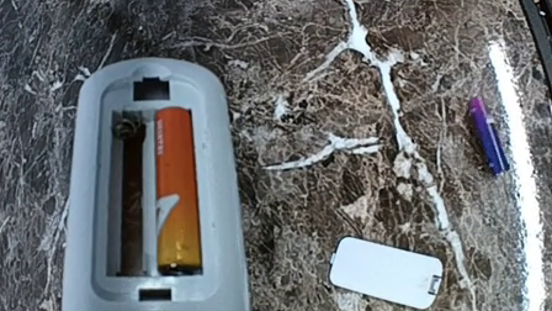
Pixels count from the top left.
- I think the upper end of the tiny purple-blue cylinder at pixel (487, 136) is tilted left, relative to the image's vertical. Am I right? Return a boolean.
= True
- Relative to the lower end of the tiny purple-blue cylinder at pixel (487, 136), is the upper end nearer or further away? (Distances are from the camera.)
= Further away.
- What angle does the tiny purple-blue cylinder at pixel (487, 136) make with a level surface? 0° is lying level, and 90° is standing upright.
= 2°.
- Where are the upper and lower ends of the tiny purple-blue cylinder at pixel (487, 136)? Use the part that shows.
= (472, 99) and (501, 173)
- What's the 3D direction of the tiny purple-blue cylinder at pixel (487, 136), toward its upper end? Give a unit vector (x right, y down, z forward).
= (-0.26, -0.92, 0.29)
